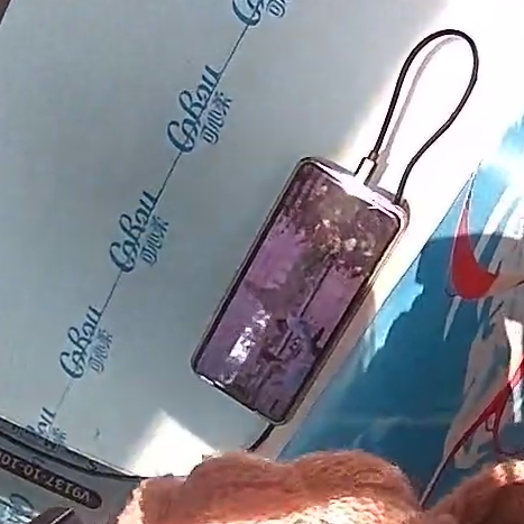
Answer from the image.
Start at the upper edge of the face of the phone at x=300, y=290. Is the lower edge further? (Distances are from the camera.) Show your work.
Normal (right, down, forward): x=-0.30, y=0.18, z=-0.94
Result: Yes
